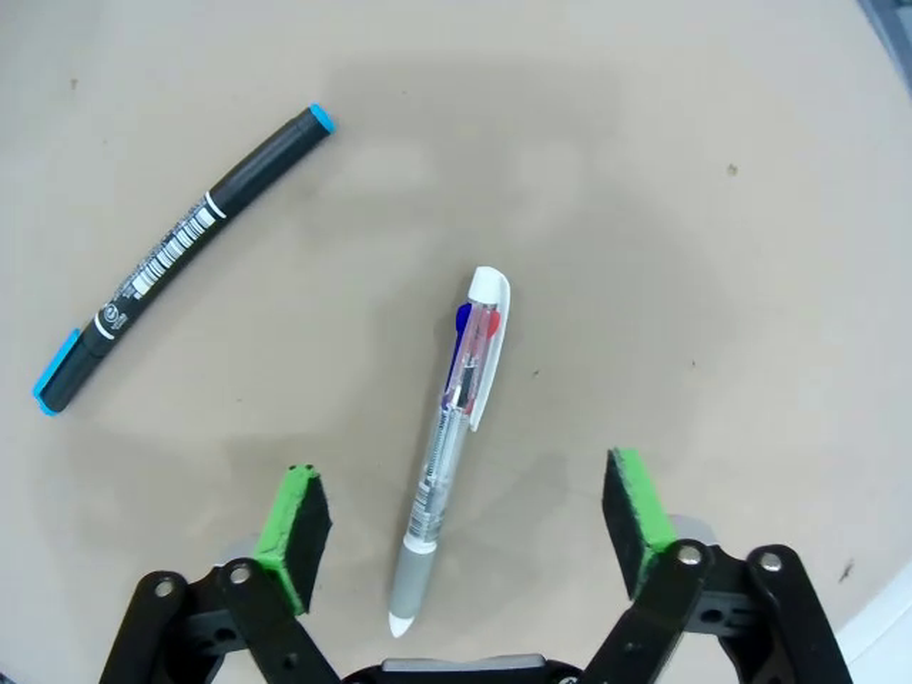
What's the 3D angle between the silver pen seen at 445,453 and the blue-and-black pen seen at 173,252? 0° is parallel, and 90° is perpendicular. 40°
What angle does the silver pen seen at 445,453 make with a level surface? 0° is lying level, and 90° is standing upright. 0°
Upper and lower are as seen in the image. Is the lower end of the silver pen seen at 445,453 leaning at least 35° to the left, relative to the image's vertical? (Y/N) N
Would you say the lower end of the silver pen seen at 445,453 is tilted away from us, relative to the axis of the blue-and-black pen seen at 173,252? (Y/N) Y
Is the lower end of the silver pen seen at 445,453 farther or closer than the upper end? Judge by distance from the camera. farther
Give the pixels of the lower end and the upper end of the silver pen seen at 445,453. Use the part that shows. 392,636 and 497,269
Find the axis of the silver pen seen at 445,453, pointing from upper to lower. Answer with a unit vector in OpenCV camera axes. x=-0.24, y=0.92, z=0.31
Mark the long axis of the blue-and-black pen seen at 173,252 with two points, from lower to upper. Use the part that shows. 42,409 and 326,114
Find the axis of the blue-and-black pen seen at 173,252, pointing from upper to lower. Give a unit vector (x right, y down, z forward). x=-0.80, y=0.59, z=0.12
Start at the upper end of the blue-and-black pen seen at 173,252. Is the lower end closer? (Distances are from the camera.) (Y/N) N
